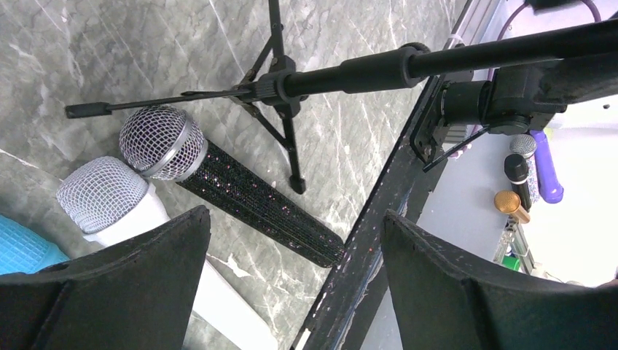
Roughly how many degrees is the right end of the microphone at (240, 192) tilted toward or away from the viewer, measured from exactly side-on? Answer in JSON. {"direction": "away", "degrees": 41}
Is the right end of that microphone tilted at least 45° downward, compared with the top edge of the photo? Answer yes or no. no
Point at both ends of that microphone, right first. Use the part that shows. (341, 258) and (127, 119)
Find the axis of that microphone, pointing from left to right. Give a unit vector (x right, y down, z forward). [0.55, 0.49, 0.67]
